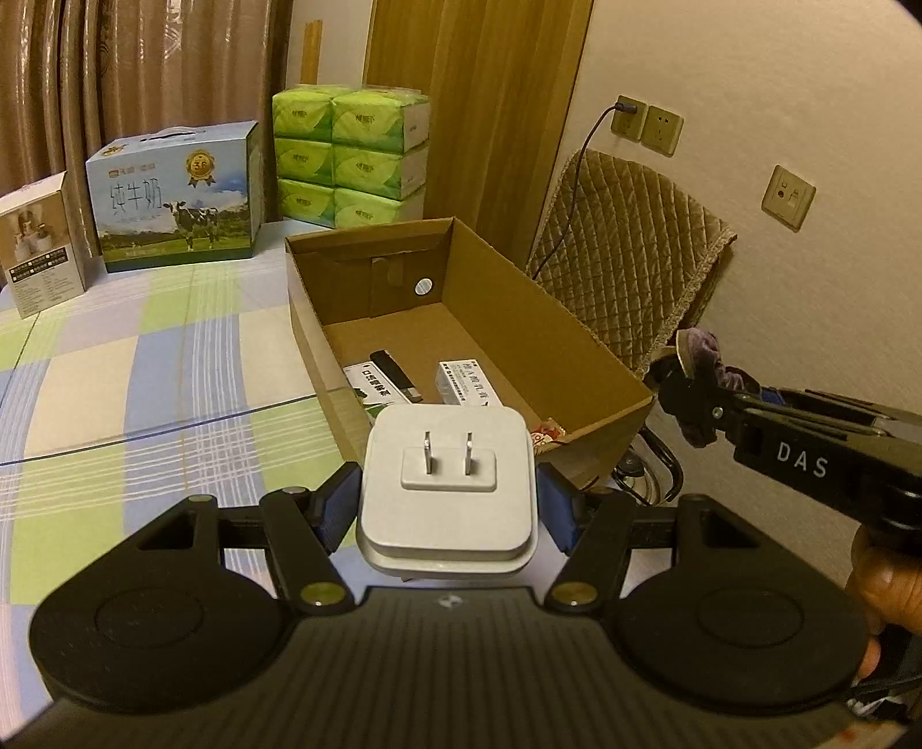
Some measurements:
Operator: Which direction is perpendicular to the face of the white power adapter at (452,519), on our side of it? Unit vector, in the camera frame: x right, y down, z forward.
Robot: x=0.01, y=-0.70, z=-0.72
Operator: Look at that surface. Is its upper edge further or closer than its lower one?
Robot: further
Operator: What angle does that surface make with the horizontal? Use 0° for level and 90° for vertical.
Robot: 10°
